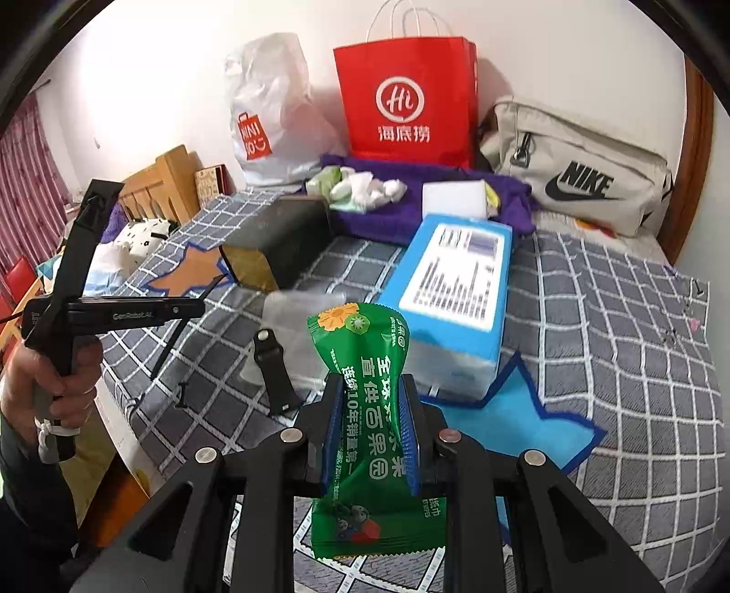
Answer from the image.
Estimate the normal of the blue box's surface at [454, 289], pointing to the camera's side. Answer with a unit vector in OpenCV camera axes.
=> (-0.14, -0.69, -0.71)
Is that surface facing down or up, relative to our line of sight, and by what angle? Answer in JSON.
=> {"direction": "up", "degrees": 45}
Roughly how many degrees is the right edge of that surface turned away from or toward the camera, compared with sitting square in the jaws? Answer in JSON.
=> {"direction": "toward", "degrees": 7}
